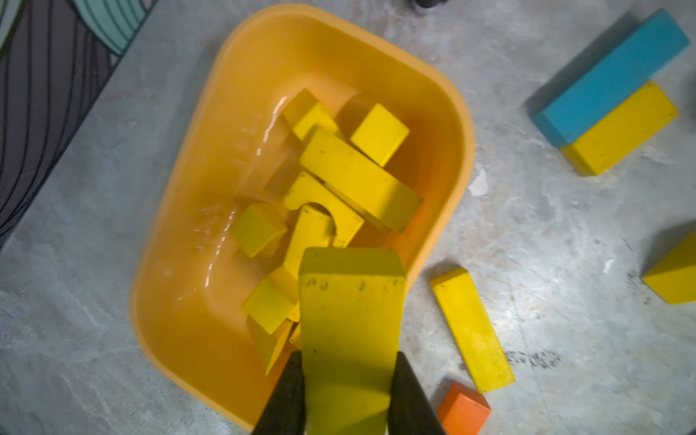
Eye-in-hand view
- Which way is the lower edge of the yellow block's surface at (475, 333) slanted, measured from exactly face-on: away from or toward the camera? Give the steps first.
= Normal (right, down, forward): (-0.11, 0.07, -0.99)
Result: Away.
